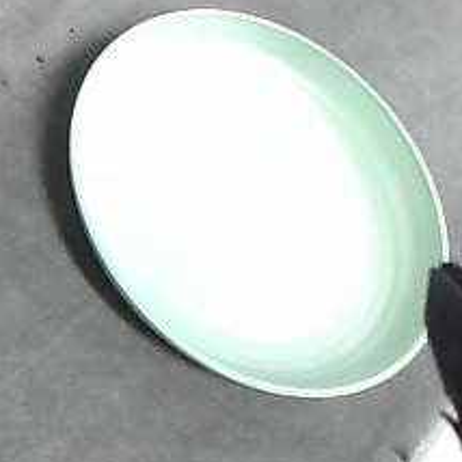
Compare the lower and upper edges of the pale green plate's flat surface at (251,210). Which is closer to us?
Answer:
lower
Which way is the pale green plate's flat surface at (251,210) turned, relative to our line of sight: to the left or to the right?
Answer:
right
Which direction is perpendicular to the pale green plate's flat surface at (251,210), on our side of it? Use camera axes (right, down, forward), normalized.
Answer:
[0.45, -0.41, -0.79]
